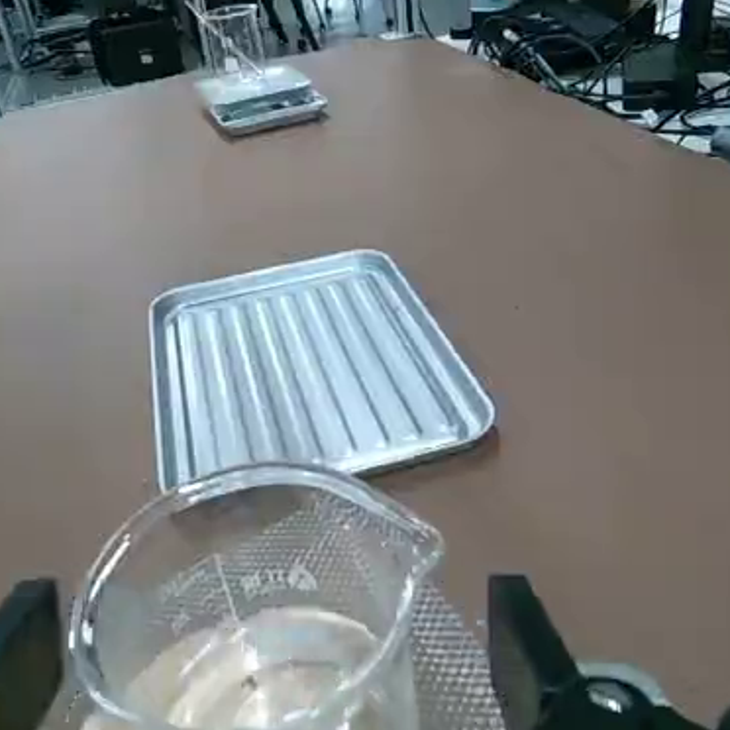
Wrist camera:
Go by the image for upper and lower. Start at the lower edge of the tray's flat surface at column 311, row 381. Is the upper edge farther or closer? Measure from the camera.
farther
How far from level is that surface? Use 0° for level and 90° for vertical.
1°
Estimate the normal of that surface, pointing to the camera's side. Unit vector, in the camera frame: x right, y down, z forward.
x=-0.12, y=-0.81, z=-0.58
